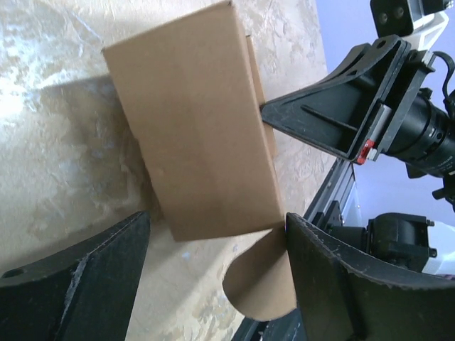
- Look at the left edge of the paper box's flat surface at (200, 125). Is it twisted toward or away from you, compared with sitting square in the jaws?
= away
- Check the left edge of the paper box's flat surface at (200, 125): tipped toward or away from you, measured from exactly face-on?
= away
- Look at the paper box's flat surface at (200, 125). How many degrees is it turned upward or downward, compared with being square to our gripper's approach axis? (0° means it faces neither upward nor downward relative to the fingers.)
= 30° up
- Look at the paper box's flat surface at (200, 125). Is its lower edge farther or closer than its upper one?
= farther
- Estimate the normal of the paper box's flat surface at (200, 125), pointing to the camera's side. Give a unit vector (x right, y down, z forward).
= [-0.18, 0.30, -0.94]
